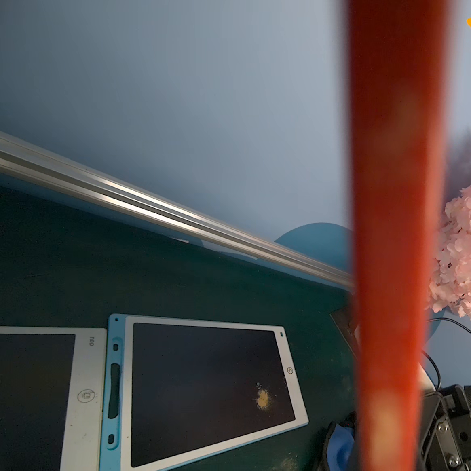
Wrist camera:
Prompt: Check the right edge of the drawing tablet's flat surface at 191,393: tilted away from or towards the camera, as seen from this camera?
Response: away from the camera

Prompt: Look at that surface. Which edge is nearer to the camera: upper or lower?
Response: the lower edge

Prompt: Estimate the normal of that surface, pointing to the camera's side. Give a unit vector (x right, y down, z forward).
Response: x=0.54, y=-0.60, z=-0.59

